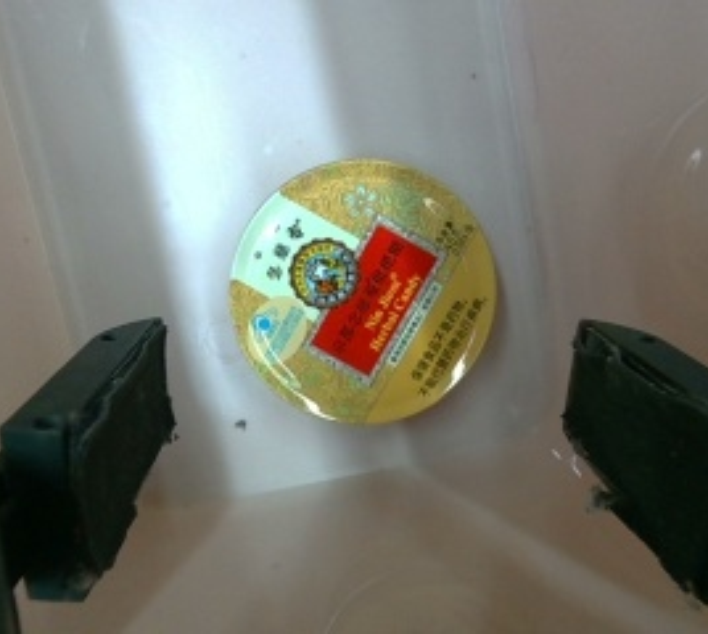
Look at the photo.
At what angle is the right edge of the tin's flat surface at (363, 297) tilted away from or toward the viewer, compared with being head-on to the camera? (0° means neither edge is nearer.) away from the viewer by 5°
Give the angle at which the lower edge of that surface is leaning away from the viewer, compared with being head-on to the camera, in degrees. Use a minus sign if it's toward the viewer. 5
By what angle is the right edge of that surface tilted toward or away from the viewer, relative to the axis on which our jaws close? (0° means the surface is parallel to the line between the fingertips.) 0°
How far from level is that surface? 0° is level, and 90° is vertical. 1°
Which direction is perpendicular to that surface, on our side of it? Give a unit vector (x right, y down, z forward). (0.07, 0.12, -0.99)
